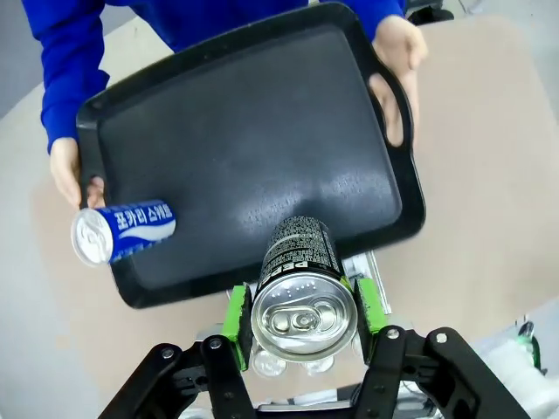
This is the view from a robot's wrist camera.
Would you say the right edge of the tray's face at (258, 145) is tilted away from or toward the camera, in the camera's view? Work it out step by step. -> Normal (right, down, forward): (-0.12, 0.11, -0.99)
Result: toward the camera
